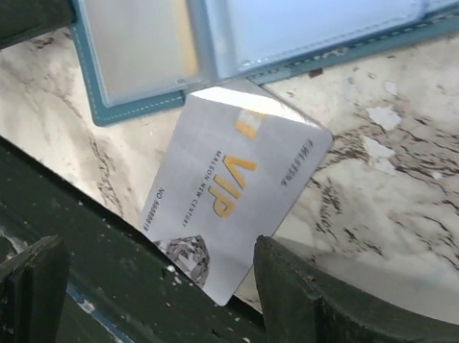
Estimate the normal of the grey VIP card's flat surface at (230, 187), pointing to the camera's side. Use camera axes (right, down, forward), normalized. (-0.57, 0.20, -0.80)
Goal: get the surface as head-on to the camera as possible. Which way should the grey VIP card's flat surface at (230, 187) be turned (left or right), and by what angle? Turn it right by 36°.
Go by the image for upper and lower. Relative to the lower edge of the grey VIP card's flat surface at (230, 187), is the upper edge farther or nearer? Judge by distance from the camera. Nearer.
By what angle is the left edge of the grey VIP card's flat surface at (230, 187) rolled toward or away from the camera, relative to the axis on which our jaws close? Away by 41°.
